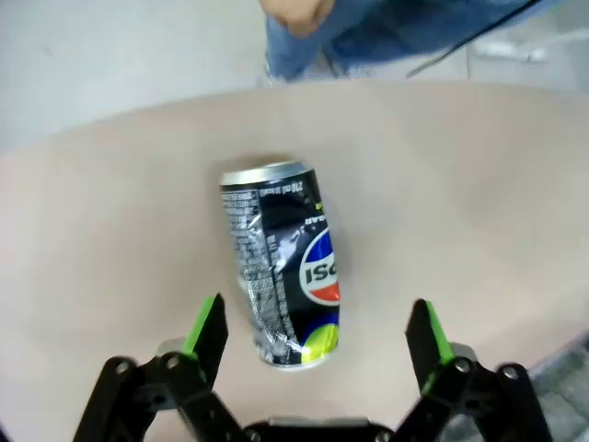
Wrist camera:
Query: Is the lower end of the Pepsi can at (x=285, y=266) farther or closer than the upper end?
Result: Farther
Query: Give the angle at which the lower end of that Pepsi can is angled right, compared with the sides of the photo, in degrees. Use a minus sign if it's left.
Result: 9
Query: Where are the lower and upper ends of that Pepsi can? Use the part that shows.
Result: (x=302, y=368) and (x=269, y=163)
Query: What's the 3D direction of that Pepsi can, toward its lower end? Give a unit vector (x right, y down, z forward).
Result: x=0.14, y=0.97, z=0.20
